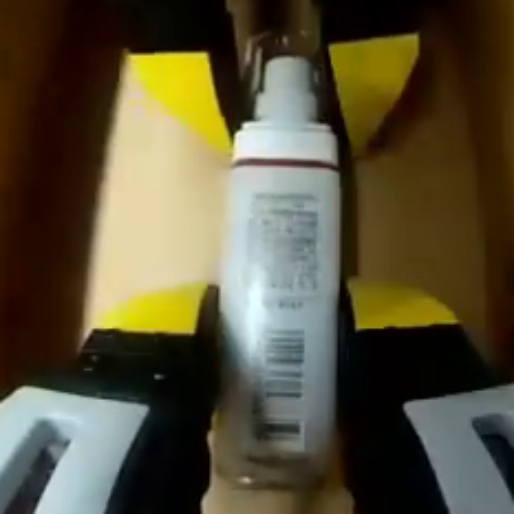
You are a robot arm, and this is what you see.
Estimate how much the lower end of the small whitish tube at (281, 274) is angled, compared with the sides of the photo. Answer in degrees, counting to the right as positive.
-1
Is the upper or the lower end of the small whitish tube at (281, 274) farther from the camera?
Upper
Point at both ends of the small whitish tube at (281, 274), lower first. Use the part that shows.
(276, 486) and (285, 58)
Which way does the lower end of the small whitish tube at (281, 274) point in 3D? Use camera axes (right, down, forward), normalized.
(-0.04, 0.97, -0.25)
